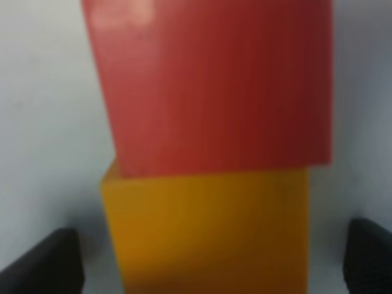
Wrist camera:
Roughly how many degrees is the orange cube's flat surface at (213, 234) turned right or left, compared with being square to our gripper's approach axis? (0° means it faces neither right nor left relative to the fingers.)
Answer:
0°
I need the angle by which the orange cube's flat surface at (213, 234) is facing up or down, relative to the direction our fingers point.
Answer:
0°
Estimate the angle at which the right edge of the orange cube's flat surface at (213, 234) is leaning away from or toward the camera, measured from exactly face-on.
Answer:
4° away
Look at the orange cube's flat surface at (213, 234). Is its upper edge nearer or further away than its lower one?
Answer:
Nearer
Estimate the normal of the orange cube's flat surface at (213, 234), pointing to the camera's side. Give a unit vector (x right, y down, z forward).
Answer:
x=0.01, y=0.38, z=-0.92
